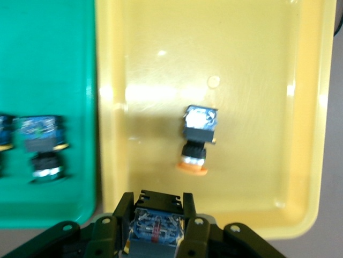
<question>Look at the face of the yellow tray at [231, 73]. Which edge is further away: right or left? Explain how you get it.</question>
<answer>Normal (right, down, forward): (0.07, 0.10, -0.99)
Result: right</answer>
